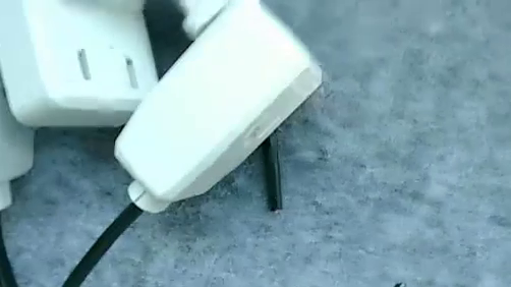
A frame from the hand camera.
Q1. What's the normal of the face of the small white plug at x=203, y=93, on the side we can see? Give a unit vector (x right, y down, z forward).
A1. (-0.24, 0.09, -0.97)

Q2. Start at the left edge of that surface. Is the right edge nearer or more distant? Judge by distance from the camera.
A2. Nearer

